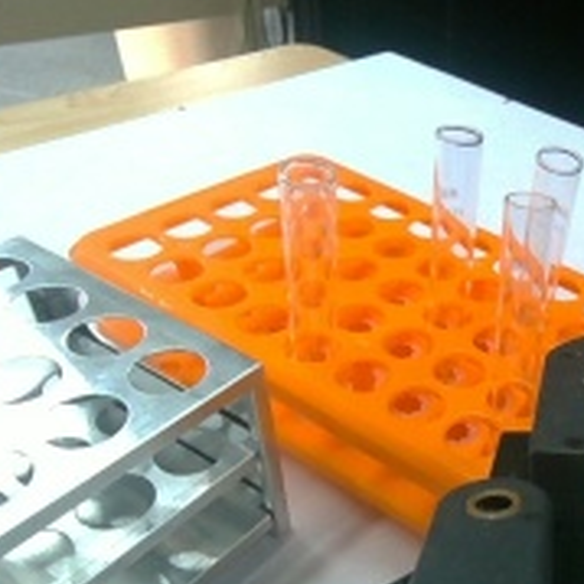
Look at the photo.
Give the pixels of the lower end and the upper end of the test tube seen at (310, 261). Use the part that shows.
(311, 360) and (308, 157)

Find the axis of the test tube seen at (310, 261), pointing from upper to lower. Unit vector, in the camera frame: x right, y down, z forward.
x=0.01, y=0.76, z=0.65

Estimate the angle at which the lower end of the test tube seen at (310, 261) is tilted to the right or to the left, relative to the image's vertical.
To the right by 1 degree

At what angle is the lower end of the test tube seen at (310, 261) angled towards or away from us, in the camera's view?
Away from us by 39 degrees

